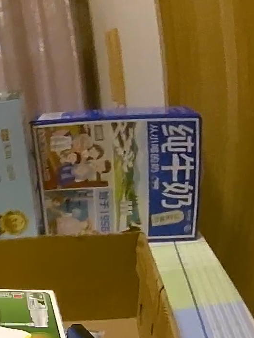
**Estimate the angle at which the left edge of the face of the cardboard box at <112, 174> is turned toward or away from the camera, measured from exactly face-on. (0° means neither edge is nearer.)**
4° toward the camera

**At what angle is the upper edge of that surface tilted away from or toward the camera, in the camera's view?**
18° toward the camera

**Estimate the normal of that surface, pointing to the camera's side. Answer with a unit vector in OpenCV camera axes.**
[0.10, 0.29, -0.95]

